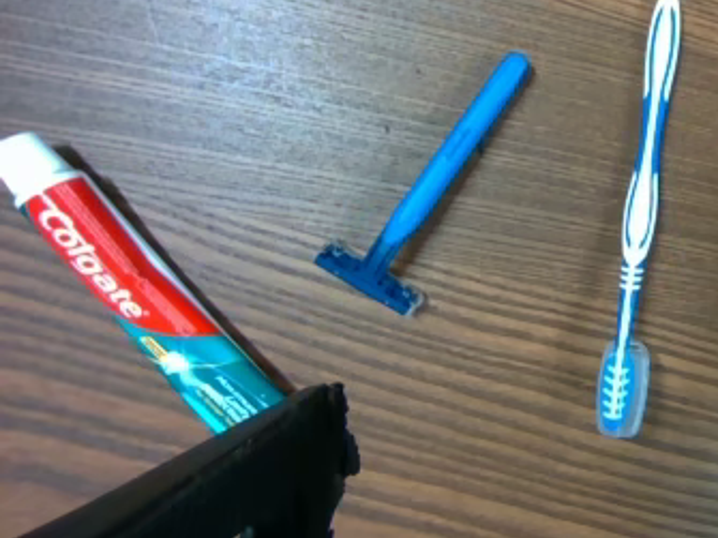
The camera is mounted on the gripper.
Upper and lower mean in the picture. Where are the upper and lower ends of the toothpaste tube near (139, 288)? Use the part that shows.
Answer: (7, 137) and (254, 420)
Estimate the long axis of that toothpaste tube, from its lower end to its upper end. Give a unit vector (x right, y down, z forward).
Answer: x=-0.60, y=-0.80, z=-0.01
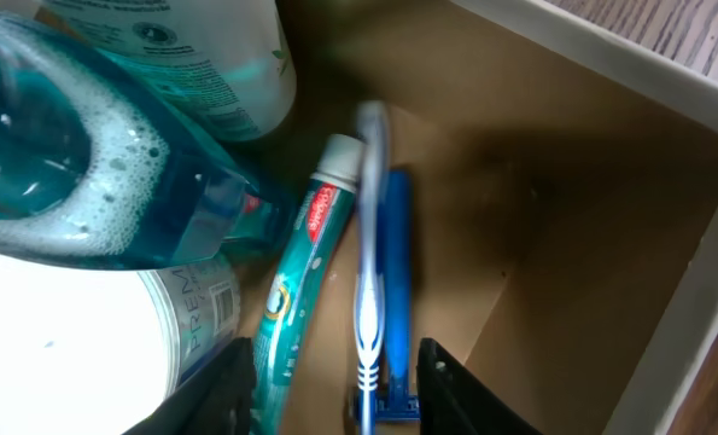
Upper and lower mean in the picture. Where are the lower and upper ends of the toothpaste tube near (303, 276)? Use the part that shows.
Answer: (252, 433) and (348, 137)
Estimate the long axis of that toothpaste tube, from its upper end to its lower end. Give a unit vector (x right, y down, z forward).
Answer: x=-0.30, y=0.95, z=-0.10
